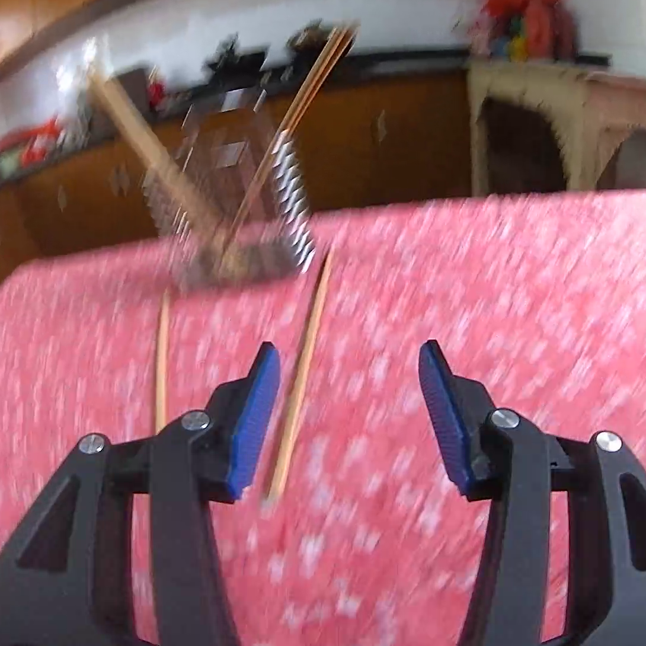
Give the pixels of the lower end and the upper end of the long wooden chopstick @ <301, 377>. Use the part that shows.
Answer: <275, 502> and <329, 250>
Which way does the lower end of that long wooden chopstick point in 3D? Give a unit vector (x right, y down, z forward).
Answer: (-0.13, 0.66, -0.74)
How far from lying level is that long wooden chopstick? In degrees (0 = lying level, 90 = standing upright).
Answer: 0 degrees.
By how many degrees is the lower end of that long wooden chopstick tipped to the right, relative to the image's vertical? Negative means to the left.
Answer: -12
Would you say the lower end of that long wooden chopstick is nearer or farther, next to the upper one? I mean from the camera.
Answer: Nearer.
